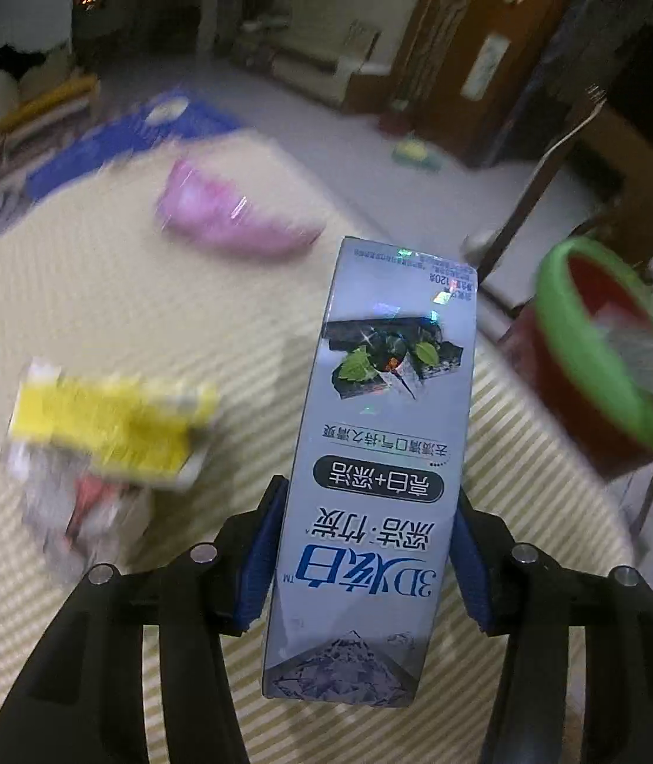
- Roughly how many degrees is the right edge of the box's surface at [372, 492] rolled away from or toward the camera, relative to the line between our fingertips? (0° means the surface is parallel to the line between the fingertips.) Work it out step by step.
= Normal (right, down, forward): x=0.02, y=-0.32, z=-0.95
Line between the fingertips: x=1.00, y=0.00, z=-0.09
Result: Away from the camera by 6 degrees.
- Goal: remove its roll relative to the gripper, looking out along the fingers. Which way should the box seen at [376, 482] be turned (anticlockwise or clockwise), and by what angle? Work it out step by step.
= Ends: upper [413, 245]; lower [331, 712]
Axis, lower to upper (right, down, forward): x=0.21, y=-0.93, z=0.31
Fingers: x=0.09, y=-0.23, z=0.97
Result: Turn it anticlockwise by 12 degrees.
